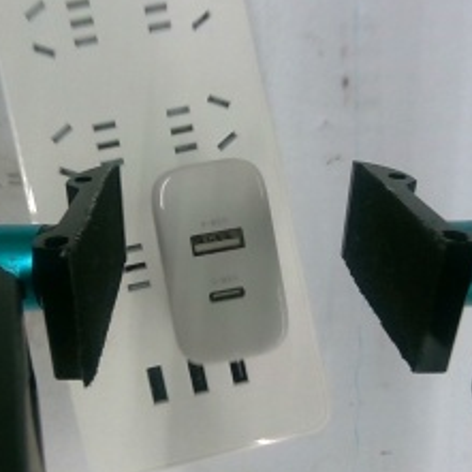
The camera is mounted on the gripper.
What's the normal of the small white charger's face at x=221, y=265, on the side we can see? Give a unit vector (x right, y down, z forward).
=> x=0.13, y=0.02, z=-0.99
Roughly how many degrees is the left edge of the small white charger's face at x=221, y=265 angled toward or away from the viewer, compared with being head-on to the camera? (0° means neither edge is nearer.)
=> 6 degrees toward
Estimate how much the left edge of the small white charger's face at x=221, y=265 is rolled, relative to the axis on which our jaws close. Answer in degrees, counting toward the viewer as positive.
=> 2
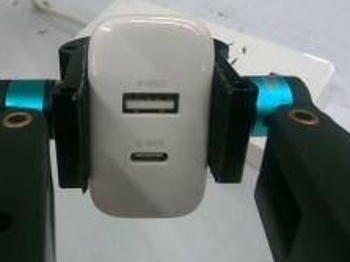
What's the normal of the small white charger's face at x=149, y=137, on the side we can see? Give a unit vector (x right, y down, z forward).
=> x=0.12, y=0.31, z=-0.94
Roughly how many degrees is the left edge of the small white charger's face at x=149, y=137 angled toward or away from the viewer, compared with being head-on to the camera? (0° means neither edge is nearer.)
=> 3 degrees toward
